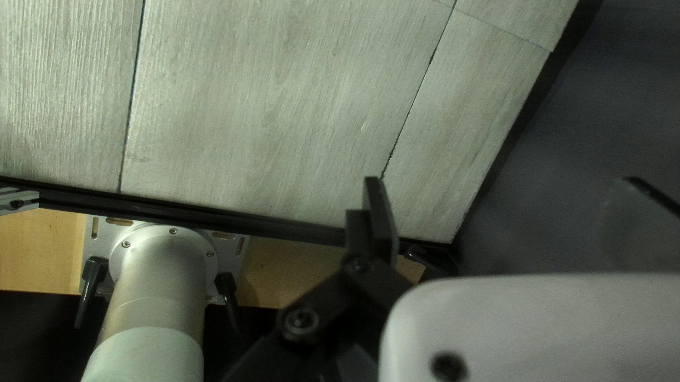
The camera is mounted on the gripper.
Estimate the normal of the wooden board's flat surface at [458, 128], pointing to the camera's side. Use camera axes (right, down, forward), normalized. [0.26, 0.47, -0.84]
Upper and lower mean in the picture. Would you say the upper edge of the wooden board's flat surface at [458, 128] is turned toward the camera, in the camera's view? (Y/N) Y
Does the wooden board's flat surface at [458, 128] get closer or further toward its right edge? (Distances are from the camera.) Further
